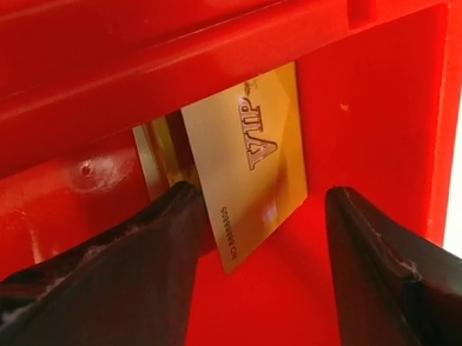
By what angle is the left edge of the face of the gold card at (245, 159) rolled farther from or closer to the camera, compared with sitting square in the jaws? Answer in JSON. {"direction": "closer", "degrees": 48}
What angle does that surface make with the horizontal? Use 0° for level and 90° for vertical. 16 deg
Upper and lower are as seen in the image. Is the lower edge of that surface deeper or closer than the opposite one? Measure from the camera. deeper
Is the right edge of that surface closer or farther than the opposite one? farther
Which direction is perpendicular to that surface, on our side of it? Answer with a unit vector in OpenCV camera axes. x=0.68, y=0.26, z=-0.68
